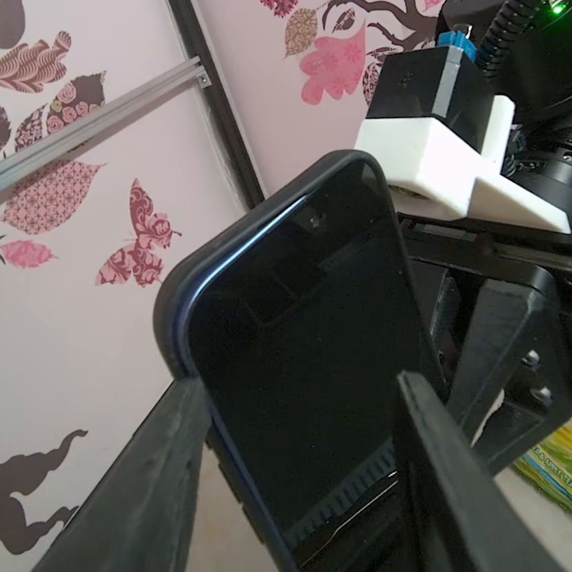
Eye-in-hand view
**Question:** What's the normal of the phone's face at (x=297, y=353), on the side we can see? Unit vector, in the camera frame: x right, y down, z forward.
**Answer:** [0.59, 0.25, -0.77]

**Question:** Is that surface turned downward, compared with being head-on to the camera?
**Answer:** Yes.

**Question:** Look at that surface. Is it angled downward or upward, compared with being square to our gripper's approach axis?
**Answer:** Up.

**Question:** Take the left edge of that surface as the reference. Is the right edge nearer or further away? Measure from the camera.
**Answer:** Further away.

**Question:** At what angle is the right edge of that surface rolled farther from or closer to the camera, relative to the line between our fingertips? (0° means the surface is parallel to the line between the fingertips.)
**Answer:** Farther by 36 deg.

